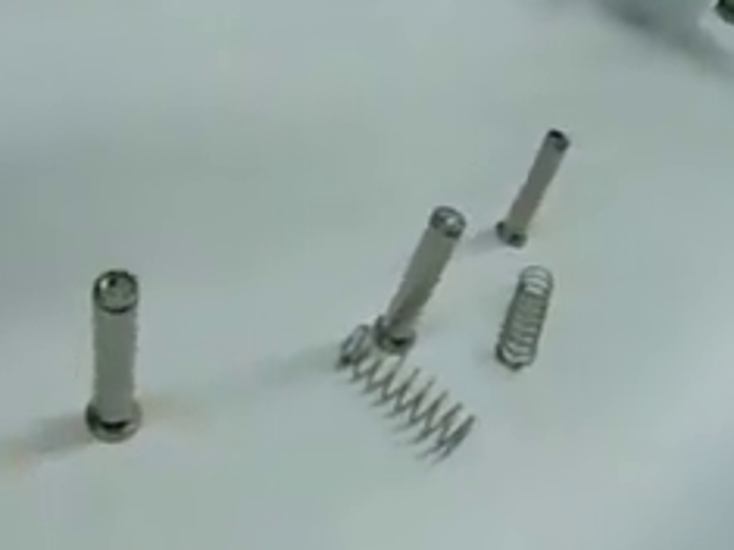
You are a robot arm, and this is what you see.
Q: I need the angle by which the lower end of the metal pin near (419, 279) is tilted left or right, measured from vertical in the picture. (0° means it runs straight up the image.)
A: left by 27°
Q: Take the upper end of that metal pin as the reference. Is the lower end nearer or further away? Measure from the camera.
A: further away
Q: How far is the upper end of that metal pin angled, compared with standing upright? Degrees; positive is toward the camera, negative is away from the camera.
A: 0
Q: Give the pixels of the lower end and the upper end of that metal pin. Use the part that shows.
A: (383, 348) and (453, 209)
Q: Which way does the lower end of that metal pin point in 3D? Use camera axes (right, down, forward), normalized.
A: x=-0.31, y=0.70, z=0.64
